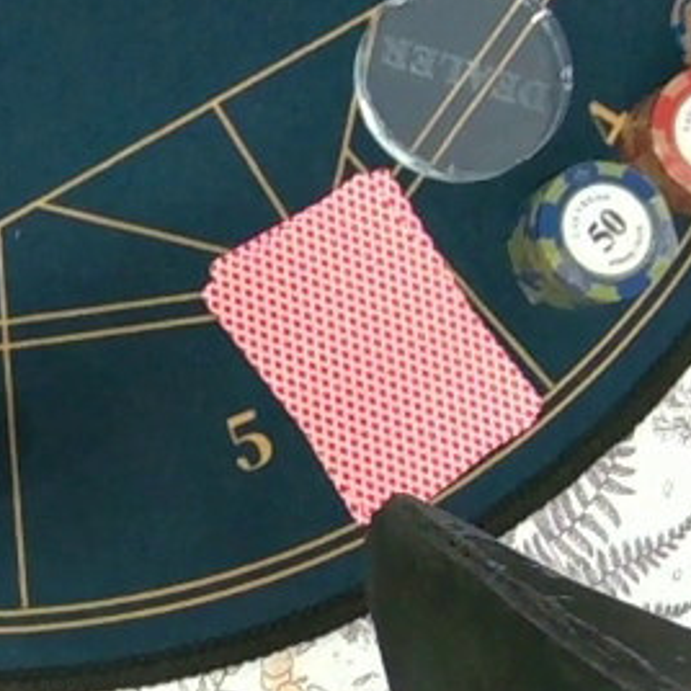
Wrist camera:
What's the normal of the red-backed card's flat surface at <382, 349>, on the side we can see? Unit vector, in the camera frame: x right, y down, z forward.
(0.30, -0.12, -0.95)

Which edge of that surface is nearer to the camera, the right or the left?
The left edge

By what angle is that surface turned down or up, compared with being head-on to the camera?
7 degrees up

